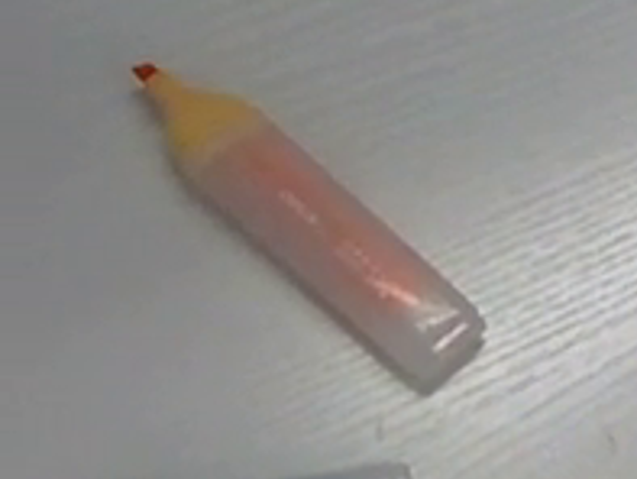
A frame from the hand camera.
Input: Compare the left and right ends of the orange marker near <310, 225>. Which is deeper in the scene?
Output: Left.
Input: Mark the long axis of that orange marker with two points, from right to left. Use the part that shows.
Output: <462, 364> and <136, 67>
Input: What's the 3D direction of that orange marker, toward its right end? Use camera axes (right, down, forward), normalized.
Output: x=0.66, y=0.68, z=-0.32
